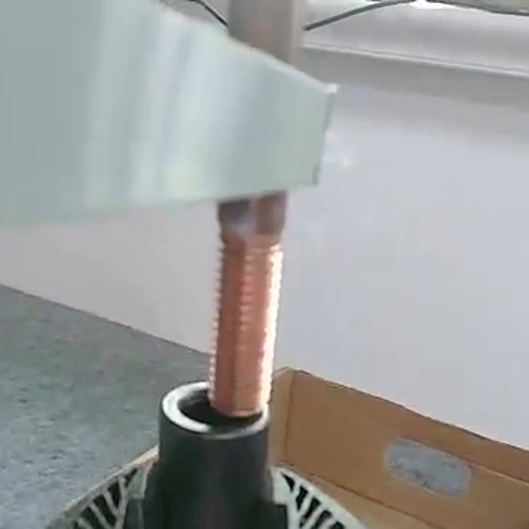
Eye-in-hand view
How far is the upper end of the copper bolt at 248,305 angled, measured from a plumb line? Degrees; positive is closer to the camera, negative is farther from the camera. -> 7
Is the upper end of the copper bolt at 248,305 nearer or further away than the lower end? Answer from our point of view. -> Nearer
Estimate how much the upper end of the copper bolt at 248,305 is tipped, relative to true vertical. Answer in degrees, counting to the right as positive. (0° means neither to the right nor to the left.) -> -2
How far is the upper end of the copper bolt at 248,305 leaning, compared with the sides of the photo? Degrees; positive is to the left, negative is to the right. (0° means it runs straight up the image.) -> -5
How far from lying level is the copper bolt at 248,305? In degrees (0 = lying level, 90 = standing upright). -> 83 deg
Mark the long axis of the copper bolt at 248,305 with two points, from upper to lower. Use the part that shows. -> 258,190 and 238,417
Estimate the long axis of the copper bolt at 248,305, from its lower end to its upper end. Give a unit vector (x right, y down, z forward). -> (0.09, -0.92, -0.38)
